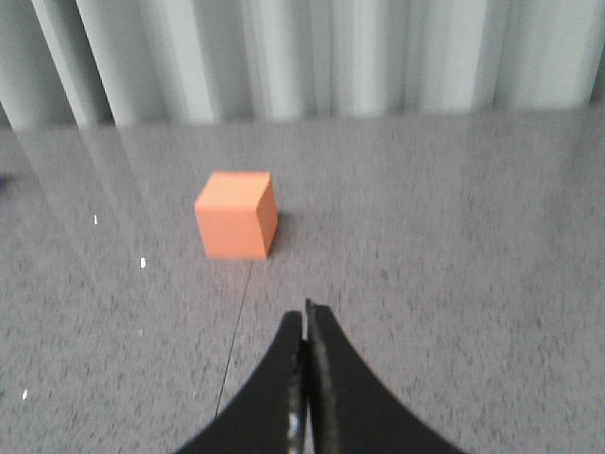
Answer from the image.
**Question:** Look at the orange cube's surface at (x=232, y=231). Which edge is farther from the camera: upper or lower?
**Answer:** The lower edge

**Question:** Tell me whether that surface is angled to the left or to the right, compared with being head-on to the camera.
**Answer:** To the left

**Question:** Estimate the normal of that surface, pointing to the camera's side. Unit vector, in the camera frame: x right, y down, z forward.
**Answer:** [-0.14, 0.61, -0.78]

